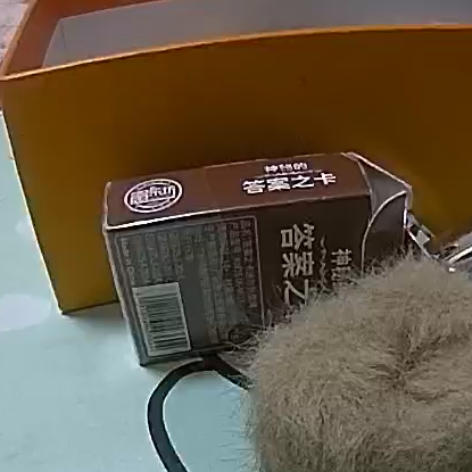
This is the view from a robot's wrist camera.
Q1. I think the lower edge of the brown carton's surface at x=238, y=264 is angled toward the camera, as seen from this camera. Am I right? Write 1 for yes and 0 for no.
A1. 0

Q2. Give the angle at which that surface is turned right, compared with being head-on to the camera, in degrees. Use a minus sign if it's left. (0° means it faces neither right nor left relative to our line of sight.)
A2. 6

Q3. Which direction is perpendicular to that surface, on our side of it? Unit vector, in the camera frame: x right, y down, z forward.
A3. (0.08, 0.55, -0.83)

